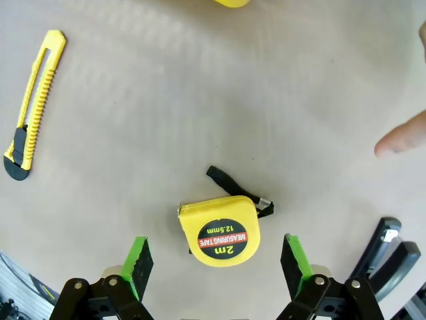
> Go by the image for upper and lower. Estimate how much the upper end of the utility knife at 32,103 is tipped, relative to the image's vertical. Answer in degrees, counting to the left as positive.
-17
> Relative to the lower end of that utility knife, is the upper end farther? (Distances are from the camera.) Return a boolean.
False
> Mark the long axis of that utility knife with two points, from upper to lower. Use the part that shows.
61,30 and 16,180
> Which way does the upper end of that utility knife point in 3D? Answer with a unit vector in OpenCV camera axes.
(0.45, -0.87, -0.18)
